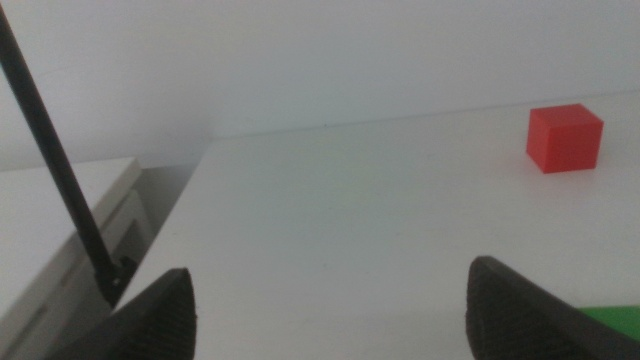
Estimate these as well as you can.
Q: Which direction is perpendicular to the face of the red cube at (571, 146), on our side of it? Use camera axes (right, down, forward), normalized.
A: (-0.09, 0.51, -0.86)
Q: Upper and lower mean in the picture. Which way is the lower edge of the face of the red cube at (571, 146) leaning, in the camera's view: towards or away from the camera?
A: away
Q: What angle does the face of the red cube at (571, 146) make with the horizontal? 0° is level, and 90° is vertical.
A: 90 degrees
